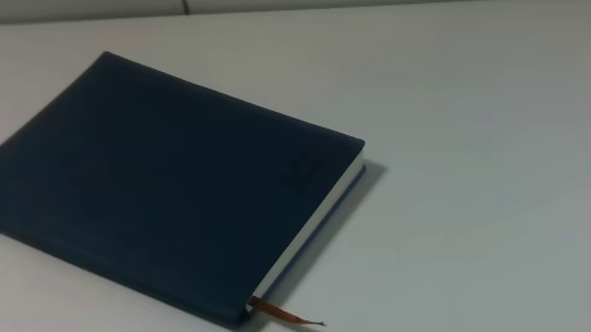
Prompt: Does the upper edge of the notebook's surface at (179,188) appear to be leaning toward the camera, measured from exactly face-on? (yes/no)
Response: no

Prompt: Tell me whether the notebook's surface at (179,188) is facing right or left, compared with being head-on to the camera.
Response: left

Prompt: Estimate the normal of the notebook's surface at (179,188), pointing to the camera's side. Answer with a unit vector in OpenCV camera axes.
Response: x=-0.09, y=-0.73, z=-0.68

